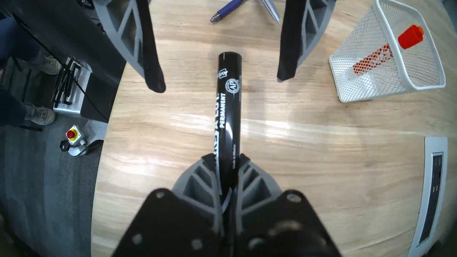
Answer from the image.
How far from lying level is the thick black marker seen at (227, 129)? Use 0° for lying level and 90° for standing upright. 3 deg.
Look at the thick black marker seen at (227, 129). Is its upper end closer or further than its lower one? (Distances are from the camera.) Further.
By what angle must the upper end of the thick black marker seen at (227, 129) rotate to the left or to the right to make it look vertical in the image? Turn it 1 deg left.
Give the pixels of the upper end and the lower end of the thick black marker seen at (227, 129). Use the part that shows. (229, 51) and (225, 210)
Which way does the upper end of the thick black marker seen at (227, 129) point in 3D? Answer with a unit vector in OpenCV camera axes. (0.02, -0.99, 0.15)
